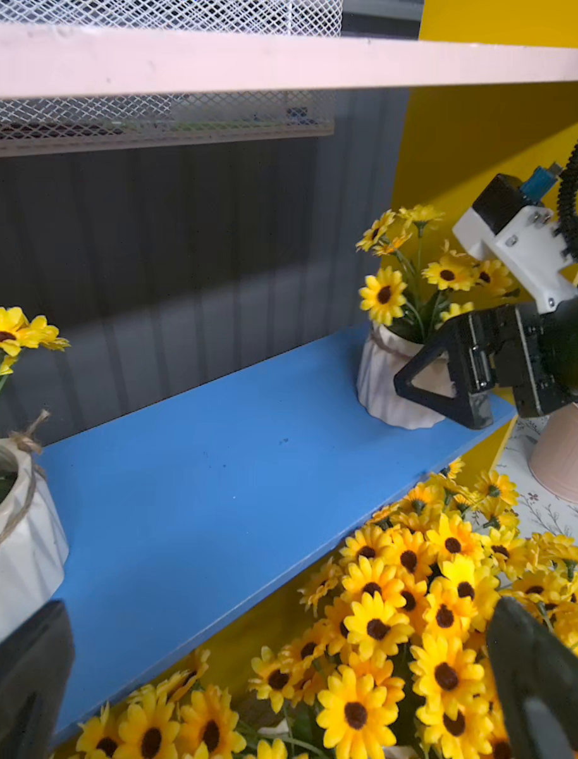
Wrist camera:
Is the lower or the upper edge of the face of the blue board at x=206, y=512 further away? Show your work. Normal (right, down, forward): x=0.05, y=-0.80, z=-0.59
Result: the upper edge
